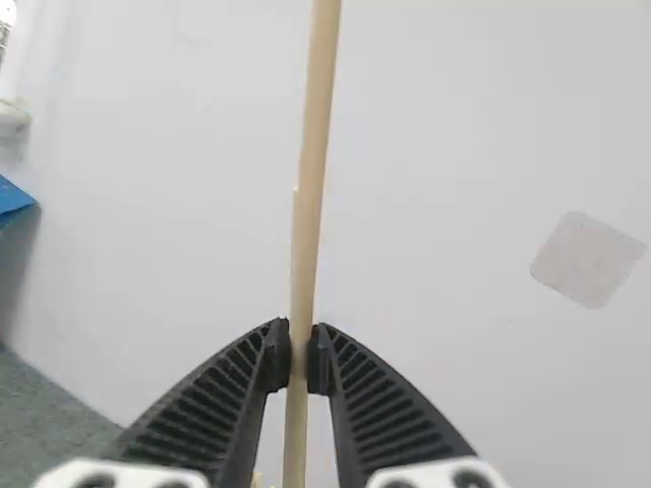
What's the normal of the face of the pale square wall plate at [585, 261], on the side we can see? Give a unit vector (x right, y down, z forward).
(-0.32, 0.13, -0.94)
